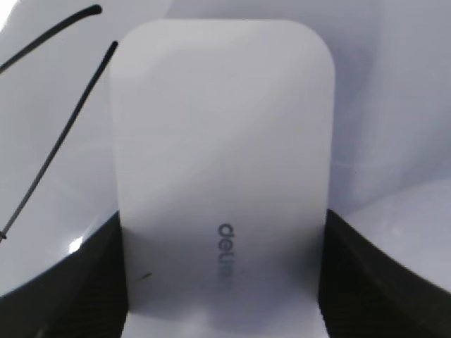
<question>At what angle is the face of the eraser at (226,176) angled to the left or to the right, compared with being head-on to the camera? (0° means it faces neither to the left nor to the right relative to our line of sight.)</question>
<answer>To the right by 2 degrees.</answer>
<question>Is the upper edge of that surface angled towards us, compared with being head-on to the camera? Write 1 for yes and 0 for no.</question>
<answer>1</answer>
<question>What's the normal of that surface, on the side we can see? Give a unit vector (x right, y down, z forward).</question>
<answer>[0.02, 0.26, -0.97]</answer>
